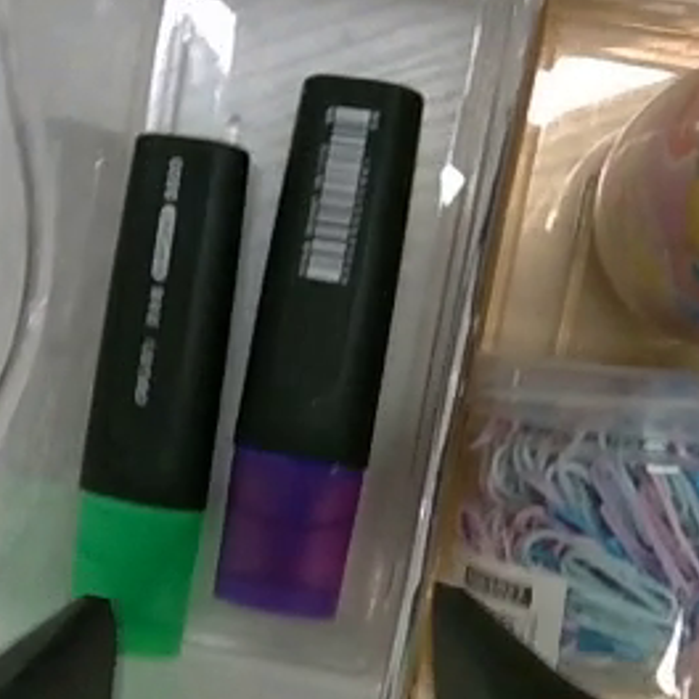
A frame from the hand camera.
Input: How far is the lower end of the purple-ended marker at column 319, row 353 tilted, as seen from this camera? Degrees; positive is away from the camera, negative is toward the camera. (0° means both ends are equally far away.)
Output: 1
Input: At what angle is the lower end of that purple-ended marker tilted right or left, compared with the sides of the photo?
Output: Left by 10°
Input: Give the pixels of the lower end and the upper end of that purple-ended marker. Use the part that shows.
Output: column 274, row 613 and column 368, row 80
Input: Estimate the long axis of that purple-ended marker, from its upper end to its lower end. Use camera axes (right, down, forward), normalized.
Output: [-0.18, 0.98, 0.00]
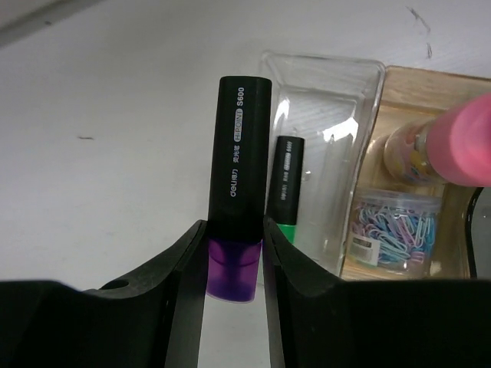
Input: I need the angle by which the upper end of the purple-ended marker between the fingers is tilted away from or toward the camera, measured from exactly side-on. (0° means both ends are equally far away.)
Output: Toward the camera by 3°
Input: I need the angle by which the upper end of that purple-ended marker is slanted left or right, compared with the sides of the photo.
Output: Right by 5°
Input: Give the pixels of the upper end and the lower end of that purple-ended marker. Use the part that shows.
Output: column 247, row 76 and column 228, row 301
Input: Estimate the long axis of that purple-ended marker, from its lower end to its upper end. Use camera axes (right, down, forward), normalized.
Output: [0.08, -1.00, -0.03]
